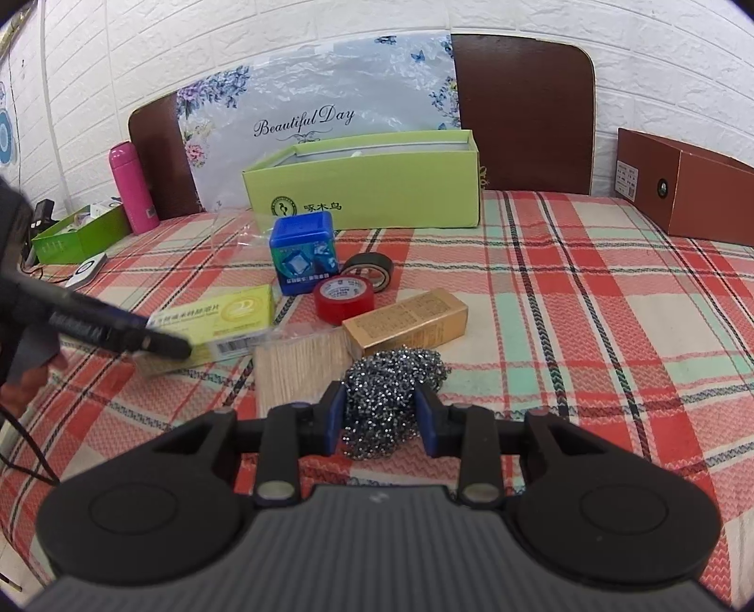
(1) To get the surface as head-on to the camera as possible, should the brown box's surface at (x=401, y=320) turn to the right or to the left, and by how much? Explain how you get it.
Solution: Normal (right, down, forward): x=-0.07, y=-0.82, z=-0.57
Result: Turn it right by 3 degrees
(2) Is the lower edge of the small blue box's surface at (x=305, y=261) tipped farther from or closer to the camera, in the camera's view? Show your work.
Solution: Normal (right, down, forward): x=0.11, y=0.54, z=-0.83
Result: Farther
